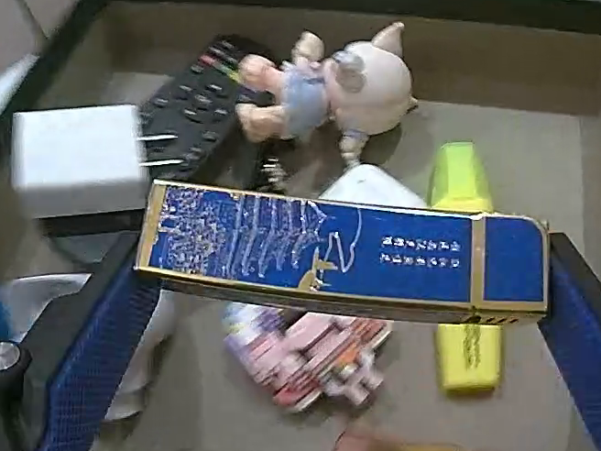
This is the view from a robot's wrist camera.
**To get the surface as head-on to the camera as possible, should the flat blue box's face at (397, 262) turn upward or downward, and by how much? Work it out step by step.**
Normal (right, down, forward): (-0.08, -0.35, -0.93)
Result: turn it down by 16 degrees

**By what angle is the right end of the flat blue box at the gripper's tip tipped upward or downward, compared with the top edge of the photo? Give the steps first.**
Ends: right (553, 273); left (137, 229)
Result: down by 6 degrees

